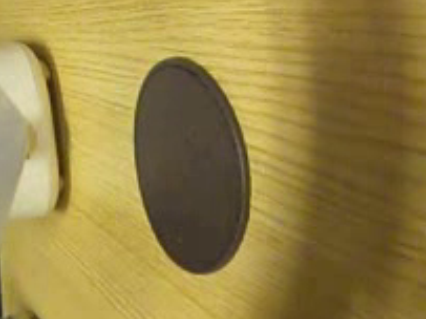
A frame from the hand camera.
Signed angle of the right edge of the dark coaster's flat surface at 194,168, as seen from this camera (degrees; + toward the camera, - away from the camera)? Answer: 61
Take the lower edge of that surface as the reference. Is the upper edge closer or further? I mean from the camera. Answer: closer
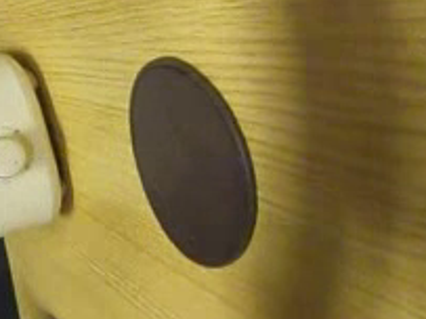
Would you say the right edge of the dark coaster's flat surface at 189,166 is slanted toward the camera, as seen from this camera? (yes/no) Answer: yes
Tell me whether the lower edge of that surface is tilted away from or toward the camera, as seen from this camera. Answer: away
